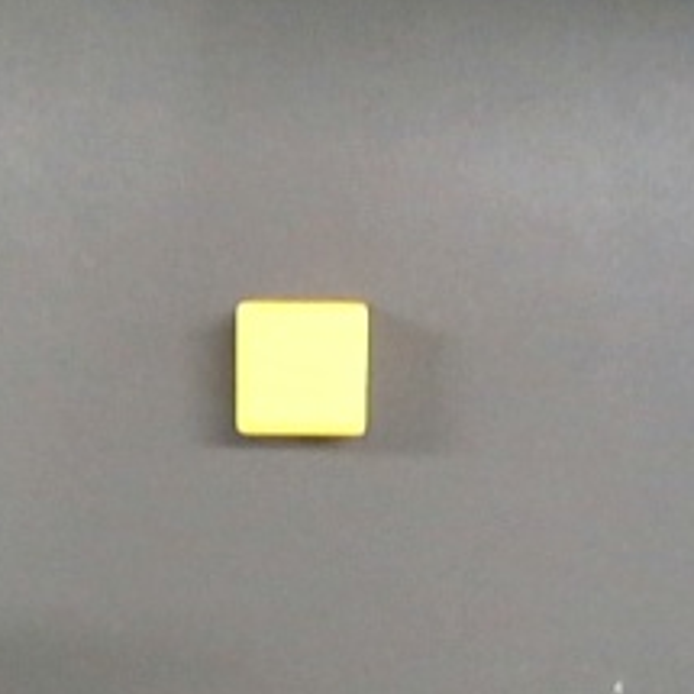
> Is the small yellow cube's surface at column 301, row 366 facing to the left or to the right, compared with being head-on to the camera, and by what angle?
Right by 3 degrees.
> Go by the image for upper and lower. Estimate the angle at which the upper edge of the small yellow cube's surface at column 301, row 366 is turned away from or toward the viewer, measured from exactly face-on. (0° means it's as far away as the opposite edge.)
Toward by 5 degrees.
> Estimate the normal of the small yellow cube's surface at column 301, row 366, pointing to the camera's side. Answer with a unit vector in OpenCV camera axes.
[0.09, 0.07, -0.99]
